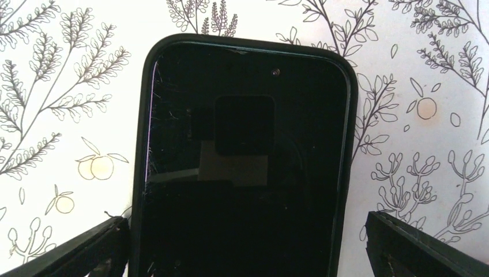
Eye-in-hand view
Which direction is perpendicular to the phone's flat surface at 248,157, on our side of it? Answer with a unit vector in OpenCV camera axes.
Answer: x=0.05, y=0.09, z=-0.99
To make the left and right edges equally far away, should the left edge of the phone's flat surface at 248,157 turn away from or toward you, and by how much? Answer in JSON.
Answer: {"turn": "away", "degrees": 4}
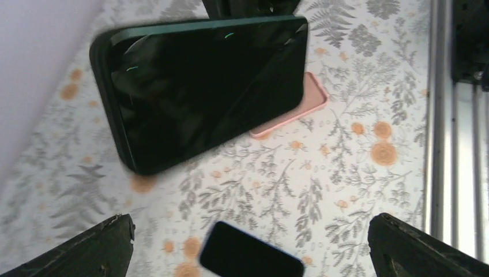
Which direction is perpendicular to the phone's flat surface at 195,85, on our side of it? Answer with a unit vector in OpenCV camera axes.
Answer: x=0.72, y=0.30, z=-0.63
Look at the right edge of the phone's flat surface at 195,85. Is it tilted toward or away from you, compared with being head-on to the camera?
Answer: away
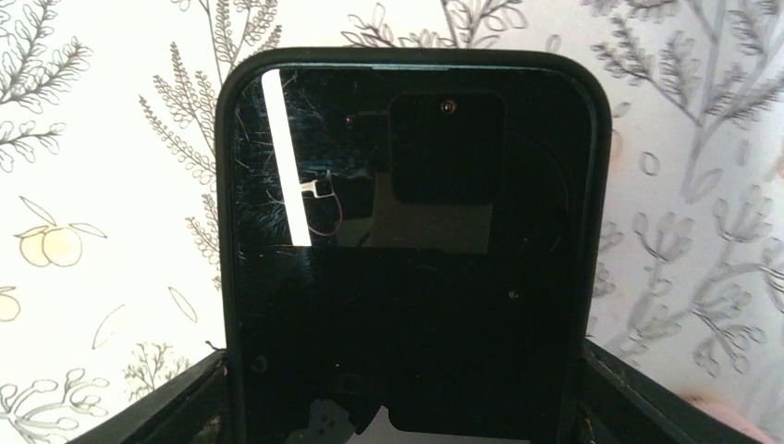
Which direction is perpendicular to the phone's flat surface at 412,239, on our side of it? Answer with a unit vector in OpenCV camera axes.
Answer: x=-0.05, y=0.18, z=-0.98
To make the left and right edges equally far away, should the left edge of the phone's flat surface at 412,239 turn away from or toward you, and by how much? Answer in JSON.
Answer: {"turn": "none", "degrees": 0}
